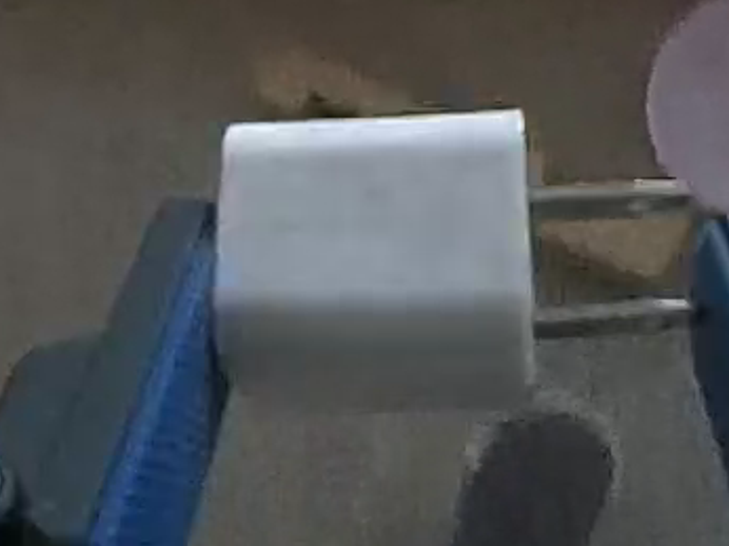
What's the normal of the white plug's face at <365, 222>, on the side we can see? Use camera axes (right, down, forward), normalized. [-0.14, -0.34, -0.93]
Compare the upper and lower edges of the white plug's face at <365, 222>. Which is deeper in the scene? upper
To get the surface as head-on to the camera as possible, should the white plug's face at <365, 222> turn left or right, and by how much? turn it 8° right
